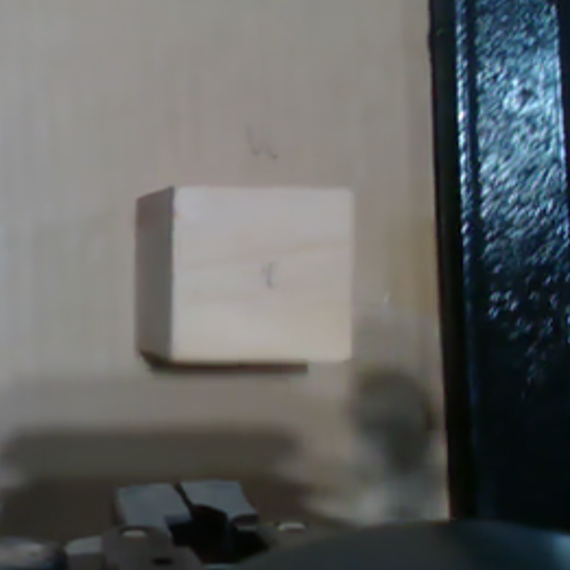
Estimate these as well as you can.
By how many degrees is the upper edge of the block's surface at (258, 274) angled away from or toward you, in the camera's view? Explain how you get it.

Normal (right, down, forward): (0.37, -0.02, -0.93)
Result: 2° away from me

